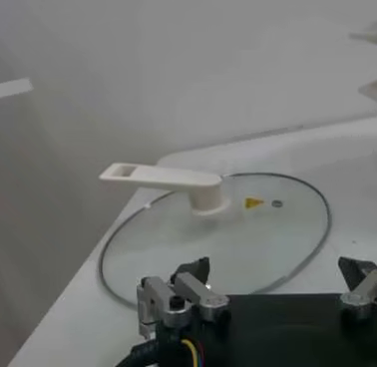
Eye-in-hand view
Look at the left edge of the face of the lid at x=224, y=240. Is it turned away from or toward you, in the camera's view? away
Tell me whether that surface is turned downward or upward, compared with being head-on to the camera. up
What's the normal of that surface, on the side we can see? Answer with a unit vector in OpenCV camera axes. [-0.27, -0.88, -0.38]
